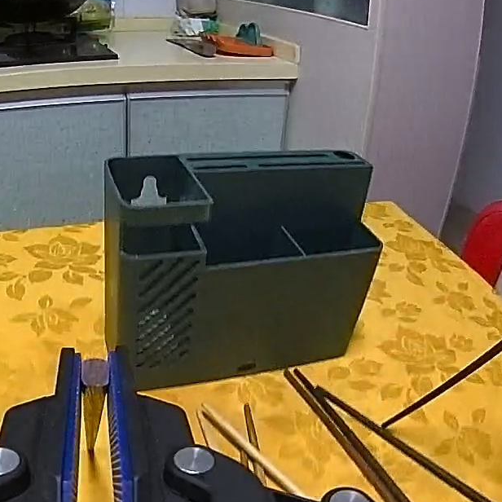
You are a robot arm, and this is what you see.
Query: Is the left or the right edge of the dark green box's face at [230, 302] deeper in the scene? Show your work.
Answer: Normal (right, down, forward): x=0.37, y=0.54, z=-0.75
Result: the right edge
